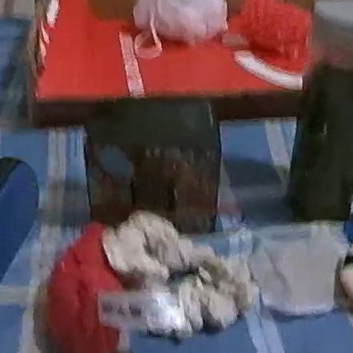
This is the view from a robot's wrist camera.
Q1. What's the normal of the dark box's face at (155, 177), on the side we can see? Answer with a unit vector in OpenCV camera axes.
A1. [0.02, 0.62, -0.79]

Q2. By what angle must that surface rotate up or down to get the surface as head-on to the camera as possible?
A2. turn it 38° up

